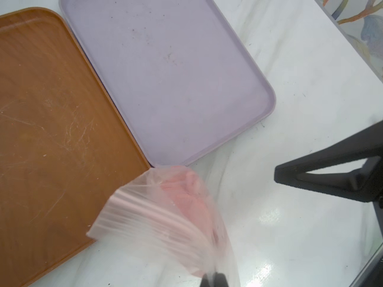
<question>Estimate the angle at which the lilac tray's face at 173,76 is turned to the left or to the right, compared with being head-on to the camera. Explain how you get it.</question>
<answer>Normal (right, down, forward): x=0.06, y=-0.36, z=-0.93
Result: 0°</answer>
